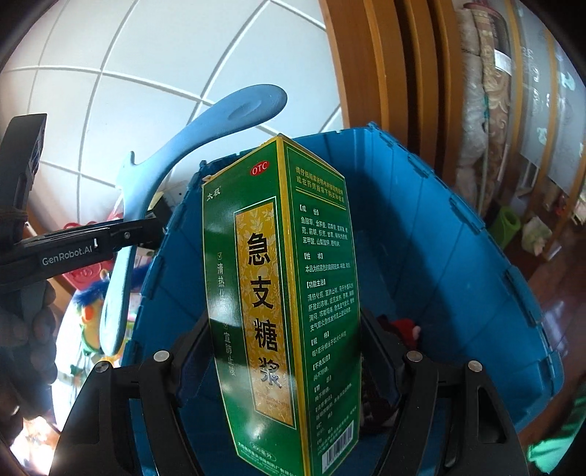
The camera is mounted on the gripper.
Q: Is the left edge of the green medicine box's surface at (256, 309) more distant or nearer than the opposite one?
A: more distant
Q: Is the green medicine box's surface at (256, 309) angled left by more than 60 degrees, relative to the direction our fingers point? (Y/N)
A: N
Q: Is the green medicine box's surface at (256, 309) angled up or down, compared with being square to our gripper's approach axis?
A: up
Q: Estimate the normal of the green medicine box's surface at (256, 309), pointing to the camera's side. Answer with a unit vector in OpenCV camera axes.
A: x=-0.60, y=-0.12, z=-0.79
